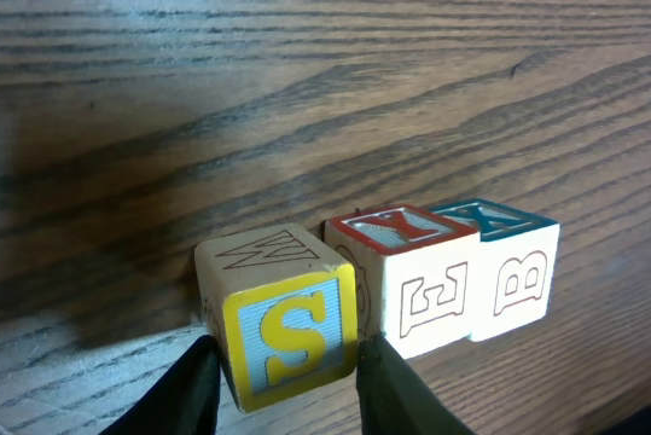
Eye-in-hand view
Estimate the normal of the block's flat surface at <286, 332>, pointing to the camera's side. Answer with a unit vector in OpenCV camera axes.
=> x=0.37, y=0.17, z=-0.91
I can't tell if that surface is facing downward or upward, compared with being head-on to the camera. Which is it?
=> Downward
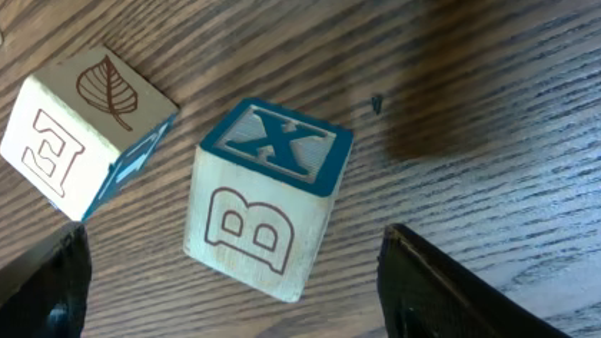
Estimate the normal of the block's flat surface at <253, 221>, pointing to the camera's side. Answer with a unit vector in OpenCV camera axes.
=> x=-0.28, y=0.49, z=-0.83
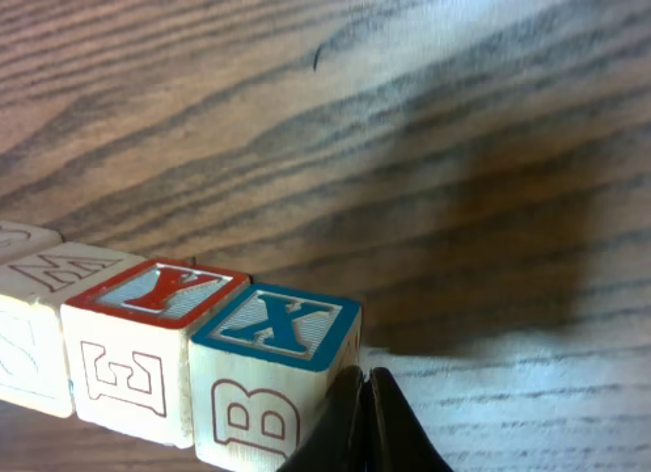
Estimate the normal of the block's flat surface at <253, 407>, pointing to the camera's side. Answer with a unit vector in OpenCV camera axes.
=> x=-0.30, y=0.24, z=-0.92
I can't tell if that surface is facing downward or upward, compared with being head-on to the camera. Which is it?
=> Downward
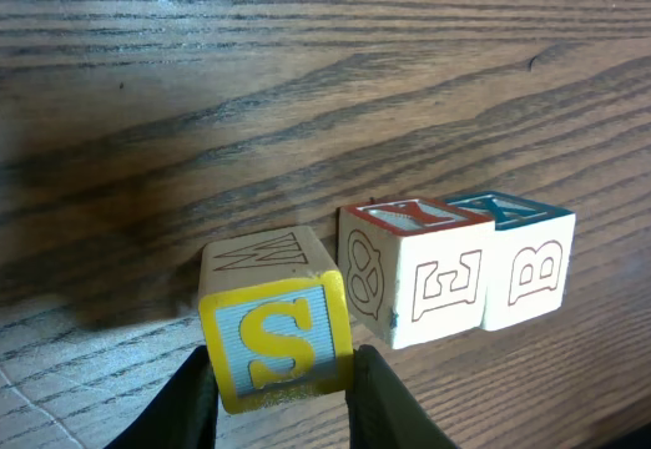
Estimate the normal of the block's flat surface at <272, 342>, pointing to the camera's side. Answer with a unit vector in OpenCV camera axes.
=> x=0.22, y=0.19, z=-0.96
